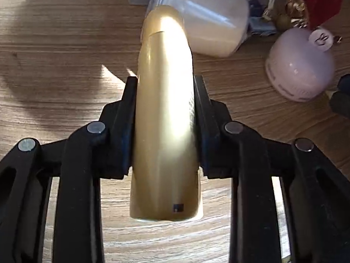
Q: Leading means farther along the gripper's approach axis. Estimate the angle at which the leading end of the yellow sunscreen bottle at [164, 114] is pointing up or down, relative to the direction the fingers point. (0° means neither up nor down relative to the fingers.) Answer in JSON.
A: {"direction": "up", "degrees": 34}
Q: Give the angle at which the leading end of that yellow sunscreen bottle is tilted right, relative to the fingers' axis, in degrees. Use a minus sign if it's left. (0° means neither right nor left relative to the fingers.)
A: 0
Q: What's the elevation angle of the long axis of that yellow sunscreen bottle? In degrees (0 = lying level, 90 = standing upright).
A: 3°
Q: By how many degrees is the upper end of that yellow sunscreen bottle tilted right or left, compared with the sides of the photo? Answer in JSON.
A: {"direction": "none", "degrees": 0}
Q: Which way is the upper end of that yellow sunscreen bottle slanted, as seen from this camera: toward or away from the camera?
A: Away
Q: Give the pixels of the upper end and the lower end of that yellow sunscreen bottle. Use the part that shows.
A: [164, 5] and [165, 221]
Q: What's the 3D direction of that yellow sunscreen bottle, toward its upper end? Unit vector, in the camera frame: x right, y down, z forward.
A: (-0.03, -0.97, 0.25)
